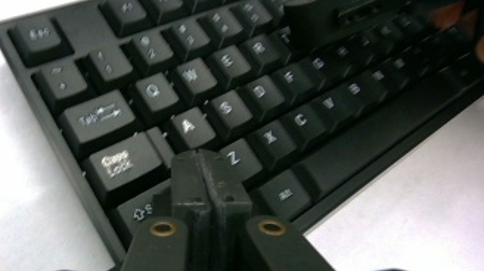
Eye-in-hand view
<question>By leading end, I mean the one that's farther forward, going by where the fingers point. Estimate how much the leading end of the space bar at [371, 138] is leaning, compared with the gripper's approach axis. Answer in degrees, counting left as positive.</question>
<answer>-59</answer>
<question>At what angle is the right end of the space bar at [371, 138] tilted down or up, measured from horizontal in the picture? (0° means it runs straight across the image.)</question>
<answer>Up by 35°.</answer>
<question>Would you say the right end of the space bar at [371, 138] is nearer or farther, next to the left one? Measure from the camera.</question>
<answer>Farther.</answer>
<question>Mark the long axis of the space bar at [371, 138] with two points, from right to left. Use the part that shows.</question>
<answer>[457, 79] and [302, 186]</answer>
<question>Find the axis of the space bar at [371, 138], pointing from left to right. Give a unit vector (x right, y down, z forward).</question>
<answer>x=0.72, y=-0.39, z=0.57</answer>
